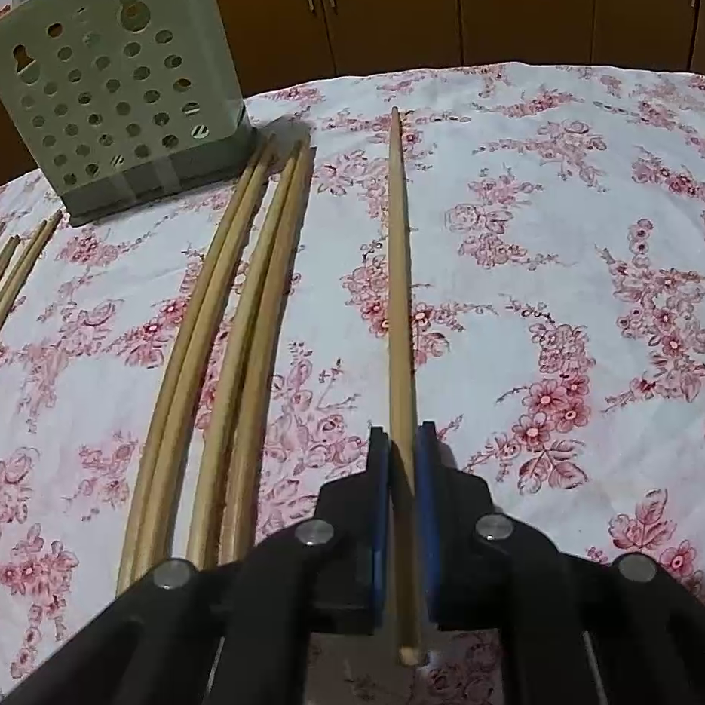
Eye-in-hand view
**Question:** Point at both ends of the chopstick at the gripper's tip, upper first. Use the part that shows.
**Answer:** (395, 108) and (407, 666)

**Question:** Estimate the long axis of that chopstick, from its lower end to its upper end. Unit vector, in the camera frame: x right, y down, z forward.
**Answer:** [0.04, -0.82, 0.57]

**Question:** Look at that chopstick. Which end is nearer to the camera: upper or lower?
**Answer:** Lower

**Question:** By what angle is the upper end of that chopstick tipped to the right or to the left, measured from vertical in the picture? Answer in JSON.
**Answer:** {"direction": "left", "degrees": 1}

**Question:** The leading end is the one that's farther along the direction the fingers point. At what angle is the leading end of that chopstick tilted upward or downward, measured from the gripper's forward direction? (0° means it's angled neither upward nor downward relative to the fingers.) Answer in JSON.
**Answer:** {"direction": "up", "degrees": 37}

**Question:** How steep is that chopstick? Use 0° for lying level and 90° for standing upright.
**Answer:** 1°

